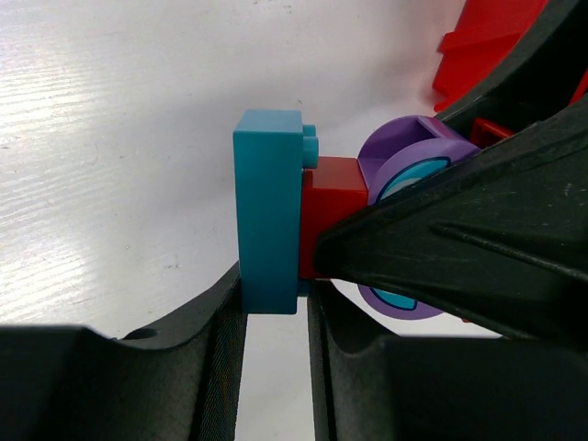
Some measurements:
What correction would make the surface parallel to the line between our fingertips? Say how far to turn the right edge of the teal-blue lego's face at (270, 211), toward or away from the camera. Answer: Turn it toward the camera by 1°.
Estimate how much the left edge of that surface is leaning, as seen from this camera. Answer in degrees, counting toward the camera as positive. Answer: -4
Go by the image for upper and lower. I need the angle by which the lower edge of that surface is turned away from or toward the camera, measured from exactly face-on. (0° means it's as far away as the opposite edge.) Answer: Away by 22°.
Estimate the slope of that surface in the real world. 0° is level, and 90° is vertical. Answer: 26°.
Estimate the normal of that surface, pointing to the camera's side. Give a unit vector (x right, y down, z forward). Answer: (0.00, 0.39, -0.92)
